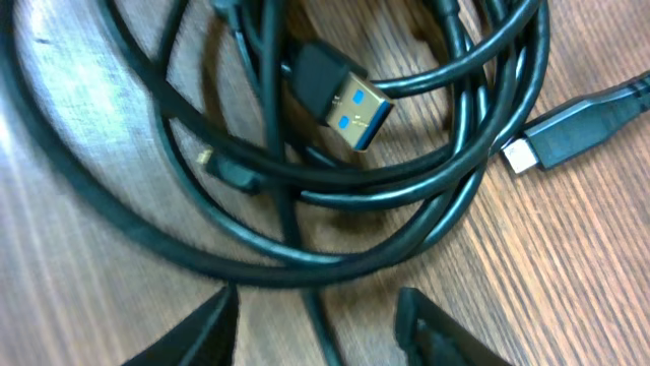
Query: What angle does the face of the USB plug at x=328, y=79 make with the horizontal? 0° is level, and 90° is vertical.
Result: 41°
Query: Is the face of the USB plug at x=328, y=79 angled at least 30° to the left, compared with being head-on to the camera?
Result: yep
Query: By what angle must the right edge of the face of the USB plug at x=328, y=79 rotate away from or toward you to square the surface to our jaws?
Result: turn it away from me by 43°
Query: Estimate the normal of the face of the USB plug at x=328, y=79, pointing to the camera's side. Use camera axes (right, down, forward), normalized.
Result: [-0.69, 0.13, -0.72]
